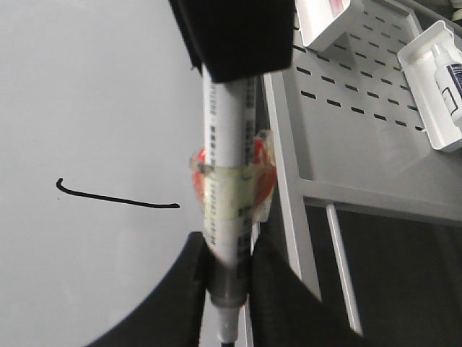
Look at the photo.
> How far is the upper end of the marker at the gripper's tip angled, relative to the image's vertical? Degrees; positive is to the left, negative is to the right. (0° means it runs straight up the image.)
-1
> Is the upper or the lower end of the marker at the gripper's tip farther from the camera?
Lower.
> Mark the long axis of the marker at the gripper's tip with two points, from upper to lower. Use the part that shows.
(230, 65) and (227, 345)
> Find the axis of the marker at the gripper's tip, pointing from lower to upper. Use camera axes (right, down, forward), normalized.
x=0.01, y=-0.94, z=-0.34
